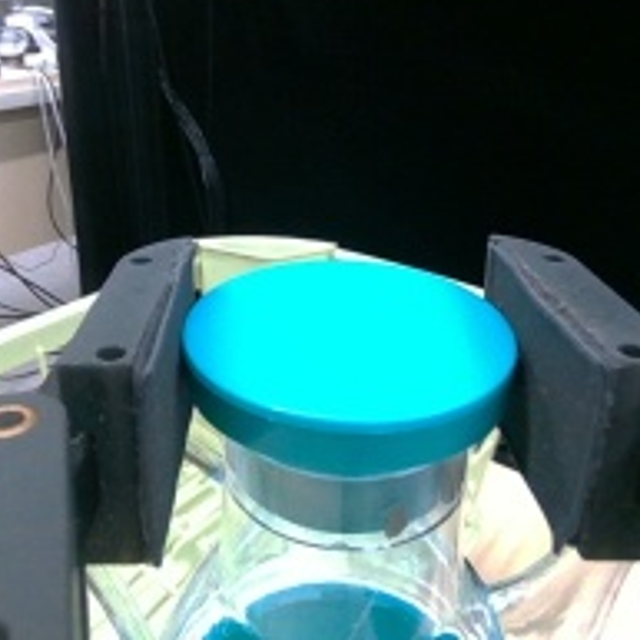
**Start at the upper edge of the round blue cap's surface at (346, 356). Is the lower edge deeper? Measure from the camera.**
Nope.

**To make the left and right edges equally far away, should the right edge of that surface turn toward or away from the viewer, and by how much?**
Turn it 5 deg toward the viewer.

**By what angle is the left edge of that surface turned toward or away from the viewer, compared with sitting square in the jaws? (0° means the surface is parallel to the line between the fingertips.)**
1 deg toward the viewer.

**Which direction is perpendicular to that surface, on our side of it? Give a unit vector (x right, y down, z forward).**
x=0.03, y=-0.89, z=-0.46

